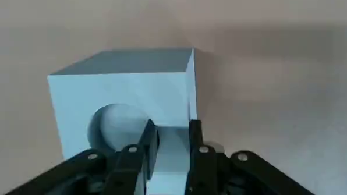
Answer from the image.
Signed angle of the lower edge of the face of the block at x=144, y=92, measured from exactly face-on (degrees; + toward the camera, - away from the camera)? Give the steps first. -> Normal (right, down, forward): x=-0.17, y=0.38, z=-0.91
Result: -22
